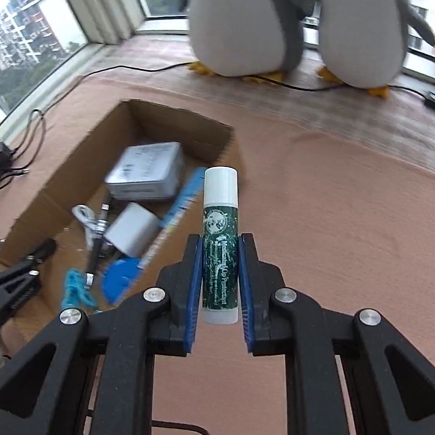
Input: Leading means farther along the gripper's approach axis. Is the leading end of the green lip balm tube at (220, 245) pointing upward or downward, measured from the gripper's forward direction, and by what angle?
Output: up by 52 degrees
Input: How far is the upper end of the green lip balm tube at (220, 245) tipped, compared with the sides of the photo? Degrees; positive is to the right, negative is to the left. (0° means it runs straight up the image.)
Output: 1
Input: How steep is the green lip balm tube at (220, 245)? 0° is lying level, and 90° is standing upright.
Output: 12 degrees
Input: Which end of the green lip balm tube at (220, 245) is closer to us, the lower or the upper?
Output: lower
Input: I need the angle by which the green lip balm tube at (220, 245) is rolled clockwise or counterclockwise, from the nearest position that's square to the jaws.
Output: CW by 2 degrees
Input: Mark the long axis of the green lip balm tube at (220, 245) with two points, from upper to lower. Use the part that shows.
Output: (222, 166) and (218, 324)
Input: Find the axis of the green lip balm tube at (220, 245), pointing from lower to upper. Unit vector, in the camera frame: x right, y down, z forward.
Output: [0.03, -0.97, 0.24]
